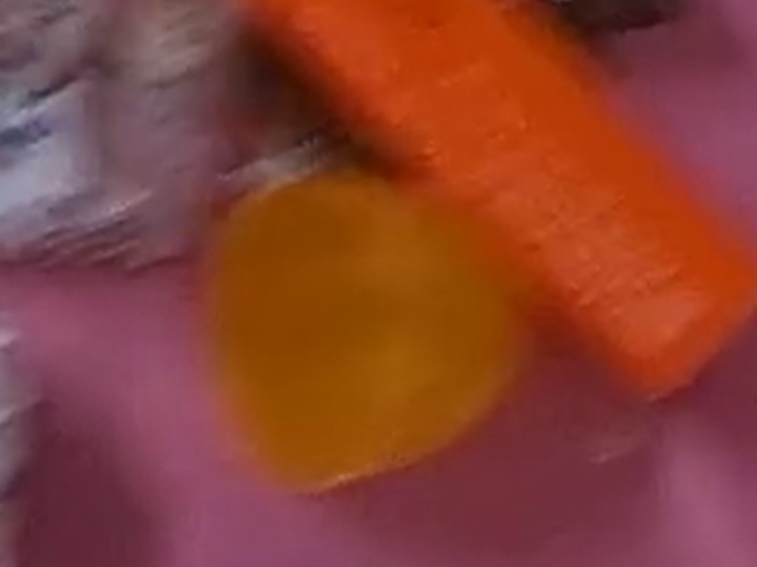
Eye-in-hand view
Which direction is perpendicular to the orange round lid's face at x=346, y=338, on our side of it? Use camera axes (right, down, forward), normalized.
[0.10, -0.06, -0.99]
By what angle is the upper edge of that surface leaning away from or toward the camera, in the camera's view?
1 degree away from the camera
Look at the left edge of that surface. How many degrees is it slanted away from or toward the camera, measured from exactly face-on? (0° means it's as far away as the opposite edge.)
5 degrees toward the camera
